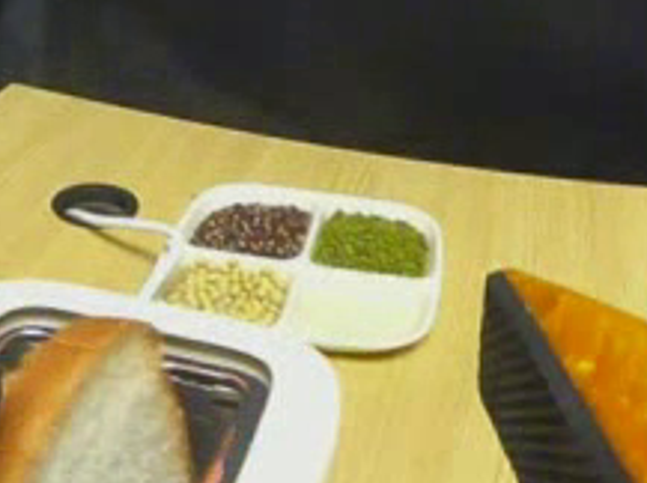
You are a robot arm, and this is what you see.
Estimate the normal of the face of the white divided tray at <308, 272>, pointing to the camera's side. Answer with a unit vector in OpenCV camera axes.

[0.11, -0.79, -0.61]

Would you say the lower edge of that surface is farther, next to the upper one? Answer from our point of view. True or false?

false

